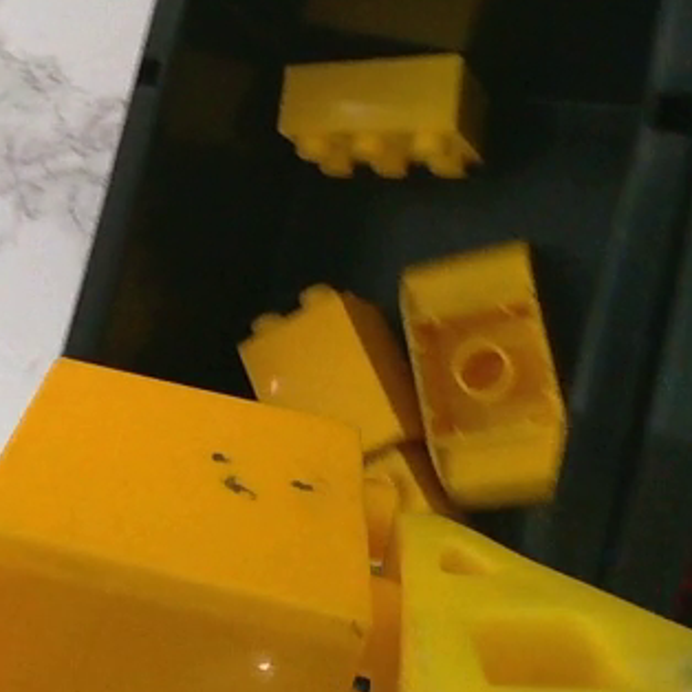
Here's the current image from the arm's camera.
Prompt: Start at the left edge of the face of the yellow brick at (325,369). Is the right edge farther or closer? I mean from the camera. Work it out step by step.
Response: Normal (right, down, forward): [-0.38, -0.09, -0.92]
Result: Closer.

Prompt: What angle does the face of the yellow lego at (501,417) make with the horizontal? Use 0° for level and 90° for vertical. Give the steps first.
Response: Normal (right, down, forward): [-0.41, -0.15, -0.90]
Up: [-0.38, -0.09, -0.92]
Result: 4 deg.

